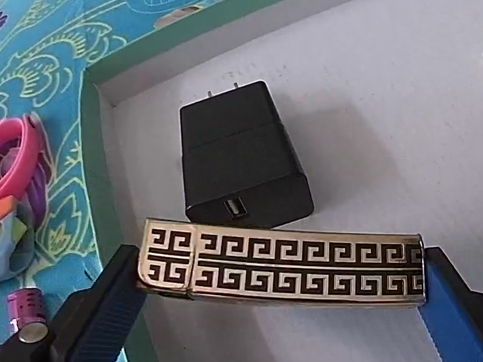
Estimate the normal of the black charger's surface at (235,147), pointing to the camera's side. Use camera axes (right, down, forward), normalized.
(-0.25, -0.54, -0.80)
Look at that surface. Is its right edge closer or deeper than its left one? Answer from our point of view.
Closer.
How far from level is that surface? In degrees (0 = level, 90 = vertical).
5°.
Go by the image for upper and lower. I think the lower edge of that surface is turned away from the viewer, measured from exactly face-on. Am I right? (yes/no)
No.
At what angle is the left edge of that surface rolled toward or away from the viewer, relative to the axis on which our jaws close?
Away from the viewer by 12°.
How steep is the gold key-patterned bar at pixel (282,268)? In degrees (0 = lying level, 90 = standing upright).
11°.
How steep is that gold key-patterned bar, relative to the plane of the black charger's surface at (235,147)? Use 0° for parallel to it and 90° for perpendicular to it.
13°.
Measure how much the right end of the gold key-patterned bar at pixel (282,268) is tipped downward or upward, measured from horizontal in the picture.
Downward by 4°.
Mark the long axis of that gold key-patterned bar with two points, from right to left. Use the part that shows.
(426,274) and (140,252)
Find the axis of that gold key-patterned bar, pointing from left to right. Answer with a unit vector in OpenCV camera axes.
(0.99, 0.09, -0.09)
